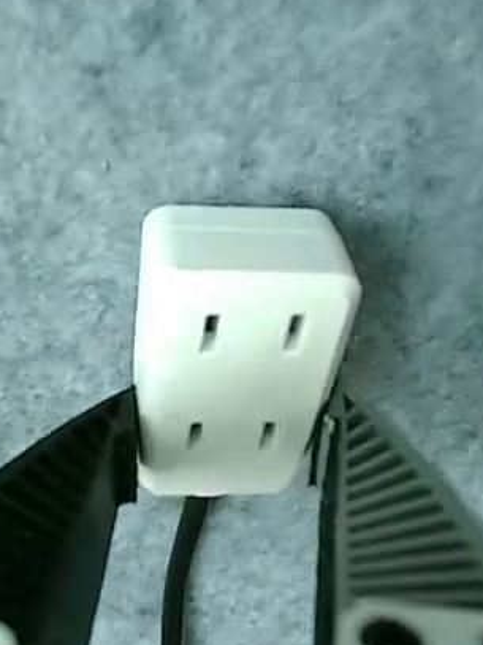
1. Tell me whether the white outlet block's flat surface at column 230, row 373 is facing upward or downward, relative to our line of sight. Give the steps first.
Normal (right, down, forward): x=0.11, y=0.62, z=-0.78
Result: Down
